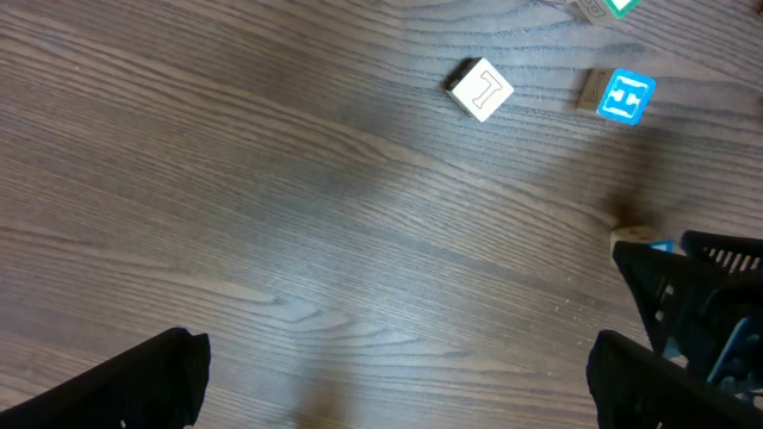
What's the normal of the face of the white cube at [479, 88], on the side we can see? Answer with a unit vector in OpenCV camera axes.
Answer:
(-0.03, 0.33, -0.94)
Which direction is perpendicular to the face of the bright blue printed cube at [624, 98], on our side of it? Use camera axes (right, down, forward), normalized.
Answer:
(-0.03, 0.34, -0.94)
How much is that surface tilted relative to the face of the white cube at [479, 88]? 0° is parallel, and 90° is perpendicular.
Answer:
1°
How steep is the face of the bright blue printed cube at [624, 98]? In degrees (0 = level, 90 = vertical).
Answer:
1°
